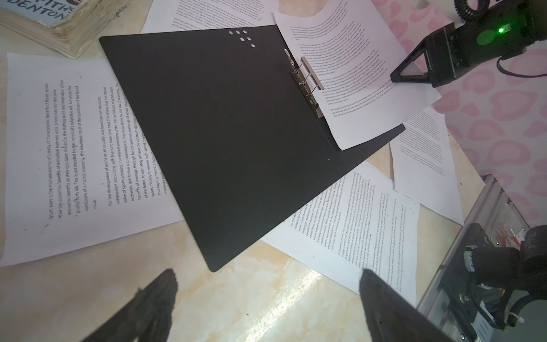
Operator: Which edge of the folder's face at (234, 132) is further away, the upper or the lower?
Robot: the upper edge
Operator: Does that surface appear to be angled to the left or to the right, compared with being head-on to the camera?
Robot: to the right
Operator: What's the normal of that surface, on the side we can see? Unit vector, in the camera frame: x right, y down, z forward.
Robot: x=0.39, y=-0.33, z=-0.86
